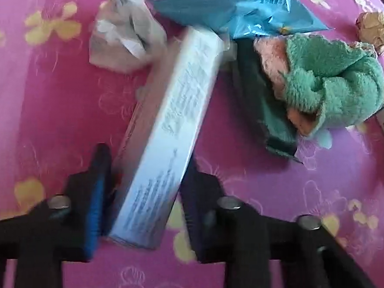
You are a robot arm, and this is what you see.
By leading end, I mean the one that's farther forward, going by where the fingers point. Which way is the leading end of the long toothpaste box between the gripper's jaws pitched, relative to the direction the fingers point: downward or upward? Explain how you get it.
Ends: upper 204,28; lower 123,244
Axis, lower to upper (right, down, forward): [0.26, -0.85, 0.45]
Fingers: [-0.18, -0.45, 0.87]
Result: Upward
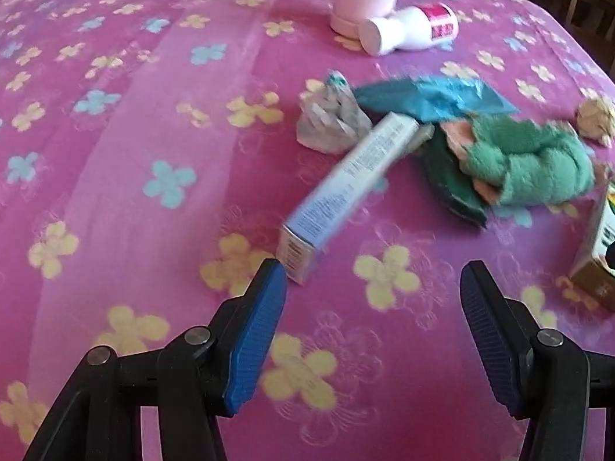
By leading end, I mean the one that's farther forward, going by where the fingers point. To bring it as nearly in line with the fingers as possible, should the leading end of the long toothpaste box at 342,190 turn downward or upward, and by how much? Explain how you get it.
Ends: upper 406,113; lower 279,269
Axis, lower to upper (right, down, forward): [0.56, -0.69, 0.46]
Fingers: [0.16, -0.39, 0.91]
Result: Turn it 29 degrees downward
